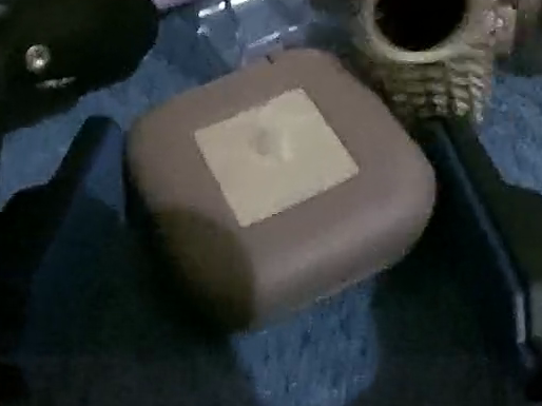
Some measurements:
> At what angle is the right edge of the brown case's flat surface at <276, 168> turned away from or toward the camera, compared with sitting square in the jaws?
Toward by 5 deg
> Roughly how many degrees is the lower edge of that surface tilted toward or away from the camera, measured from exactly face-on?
Toward by 34 deg
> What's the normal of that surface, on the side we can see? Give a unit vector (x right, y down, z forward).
x=-0.08, y=-0.52, z=-0.85
